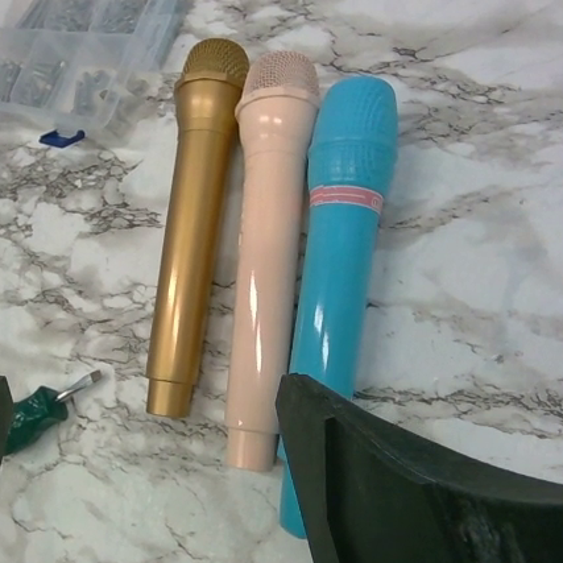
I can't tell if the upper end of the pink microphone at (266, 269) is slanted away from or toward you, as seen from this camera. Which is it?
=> away
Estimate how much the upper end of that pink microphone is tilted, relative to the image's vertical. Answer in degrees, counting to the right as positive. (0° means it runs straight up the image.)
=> 5
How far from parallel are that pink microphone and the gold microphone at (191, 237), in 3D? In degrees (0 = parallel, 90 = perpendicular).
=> 2 degrees
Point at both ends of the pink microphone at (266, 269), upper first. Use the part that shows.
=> (284, 52) and (247, 469)
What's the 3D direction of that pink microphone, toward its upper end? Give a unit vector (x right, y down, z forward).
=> x=0.07, y=-0.98, z=0.20
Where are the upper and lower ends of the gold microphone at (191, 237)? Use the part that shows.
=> (218, 38) and (167, 416)
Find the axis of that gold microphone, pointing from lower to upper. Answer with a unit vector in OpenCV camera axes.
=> x=0.10, y=-0.98, z=0.19
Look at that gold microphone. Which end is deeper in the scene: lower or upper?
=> upper
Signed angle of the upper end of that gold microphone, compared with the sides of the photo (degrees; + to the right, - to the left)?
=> 8
